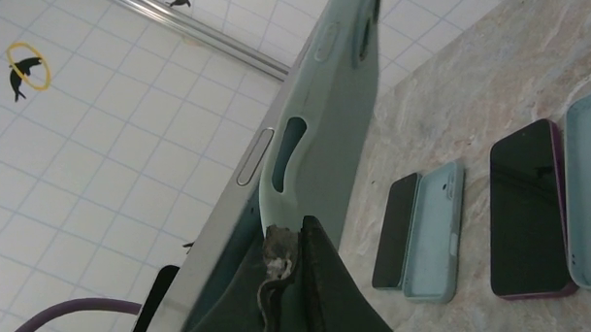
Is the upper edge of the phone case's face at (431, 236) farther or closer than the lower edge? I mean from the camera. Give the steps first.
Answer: Normal (right, down, forward): (-0.89, -0.41, -0.19)
Result: farther
